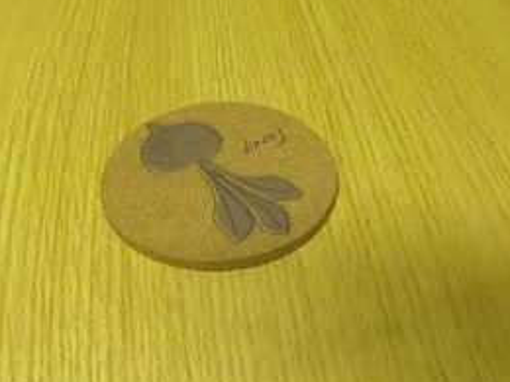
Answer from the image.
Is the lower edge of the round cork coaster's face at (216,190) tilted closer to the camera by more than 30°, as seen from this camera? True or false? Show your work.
Normal (right, down, forward): [-0.01, -0.68, -0.73]
Result: True

